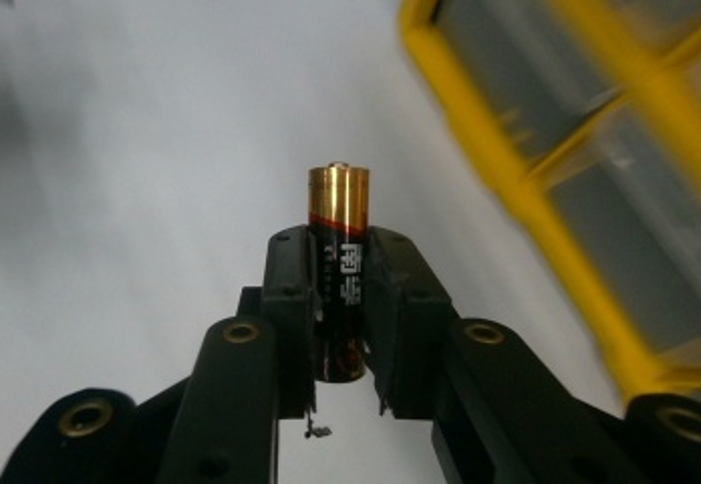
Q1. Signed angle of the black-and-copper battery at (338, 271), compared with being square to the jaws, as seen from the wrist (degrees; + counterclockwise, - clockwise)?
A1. 1

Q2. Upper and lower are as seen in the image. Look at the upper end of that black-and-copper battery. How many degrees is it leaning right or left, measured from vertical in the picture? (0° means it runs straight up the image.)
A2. left by 1°

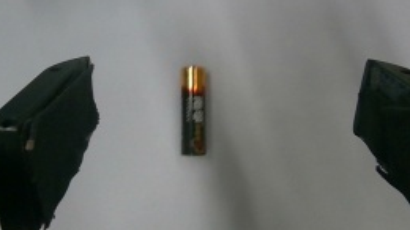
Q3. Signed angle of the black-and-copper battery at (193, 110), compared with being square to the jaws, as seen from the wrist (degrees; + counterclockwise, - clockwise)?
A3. 2

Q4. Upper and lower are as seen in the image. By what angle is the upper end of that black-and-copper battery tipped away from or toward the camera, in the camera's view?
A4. away by 3°

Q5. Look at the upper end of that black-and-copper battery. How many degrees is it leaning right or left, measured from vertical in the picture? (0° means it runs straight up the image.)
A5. left by 1°

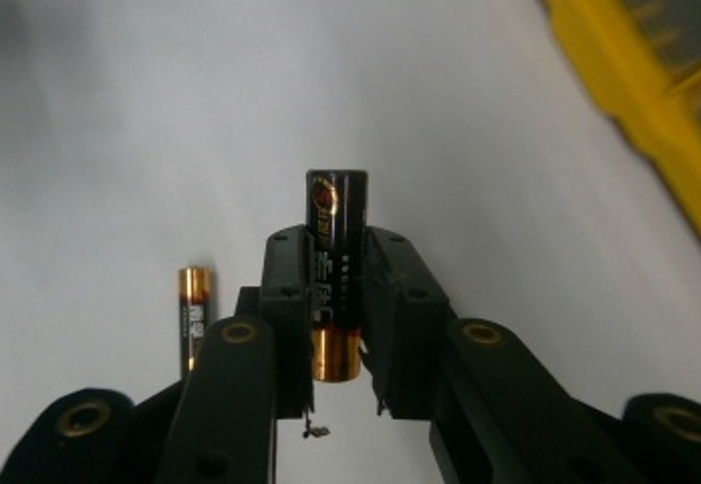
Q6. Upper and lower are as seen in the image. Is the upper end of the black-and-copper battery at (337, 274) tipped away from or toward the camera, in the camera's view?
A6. toward

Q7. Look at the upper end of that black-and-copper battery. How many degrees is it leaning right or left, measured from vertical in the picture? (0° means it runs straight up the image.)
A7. right by 1°

